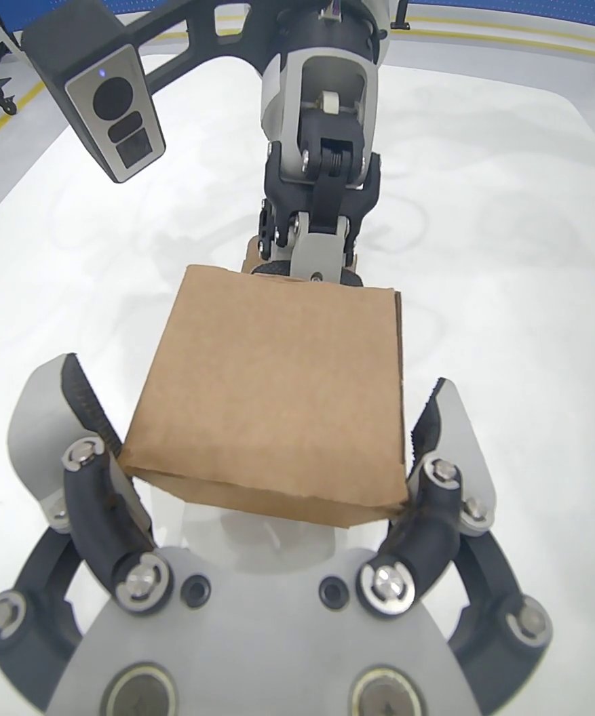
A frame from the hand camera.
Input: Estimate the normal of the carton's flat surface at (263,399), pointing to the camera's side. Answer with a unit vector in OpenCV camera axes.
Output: [0.07, -0.51, -0.86]
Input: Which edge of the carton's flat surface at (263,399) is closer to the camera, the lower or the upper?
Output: the lower edge
